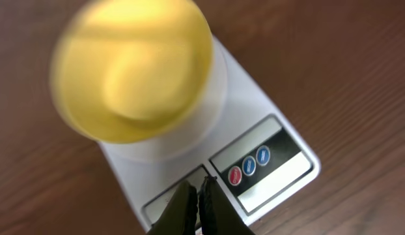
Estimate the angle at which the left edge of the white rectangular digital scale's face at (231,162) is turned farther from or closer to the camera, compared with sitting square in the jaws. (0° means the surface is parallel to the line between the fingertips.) 8° farther from the camera
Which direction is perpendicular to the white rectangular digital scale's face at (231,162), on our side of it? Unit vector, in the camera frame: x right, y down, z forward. [-0.13, -0.16, -0.98]
